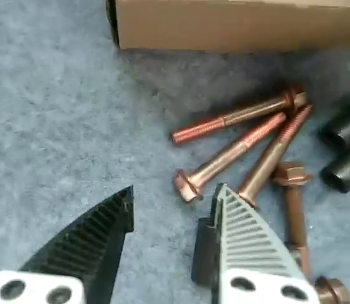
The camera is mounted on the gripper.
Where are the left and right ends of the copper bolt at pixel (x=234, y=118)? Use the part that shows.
(x=172, y=138) and (x=305, y=95)

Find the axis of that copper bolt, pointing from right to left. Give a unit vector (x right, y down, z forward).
x=-0.95, y=0.31, z=-0.05

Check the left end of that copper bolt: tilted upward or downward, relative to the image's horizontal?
Down.

